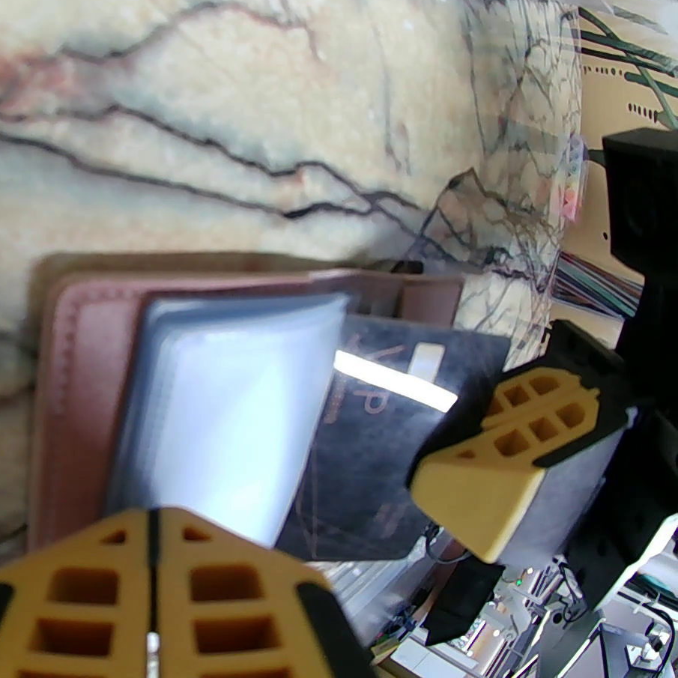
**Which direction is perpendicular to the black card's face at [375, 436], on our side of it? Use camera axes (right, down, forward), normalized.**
x=0.23, y=0.41, z=-0.88

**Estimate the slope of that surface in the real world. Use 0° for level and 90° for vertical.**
42°

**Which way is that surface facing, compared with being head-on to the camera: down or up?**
down

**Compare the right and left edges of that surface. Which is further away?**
right

